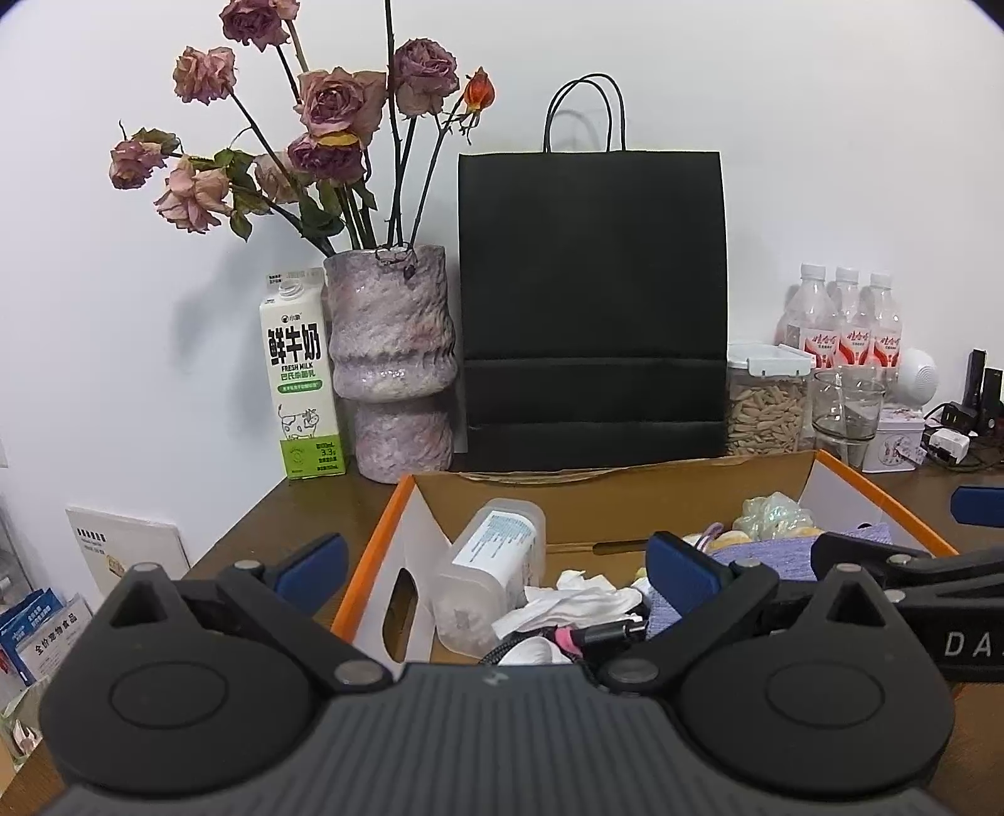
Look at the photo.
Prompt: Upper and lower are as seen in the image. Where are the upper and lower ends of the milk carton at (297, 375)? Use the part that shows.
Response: (285, 271) and (316, 478)

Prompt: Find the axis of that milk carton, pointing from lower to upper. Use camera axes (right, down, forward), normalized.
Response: x=-0.07, y=-0.96, z=-0.25

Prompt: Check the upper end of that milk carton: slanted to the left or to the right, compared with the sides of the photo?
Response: to the left

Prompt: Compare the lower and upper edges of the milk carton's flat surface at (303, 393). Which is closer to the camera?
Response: the upper edge

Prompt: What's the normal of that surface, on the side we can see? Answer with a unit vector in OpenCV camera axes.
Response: x=0.18, y=0.25, z=-0.95

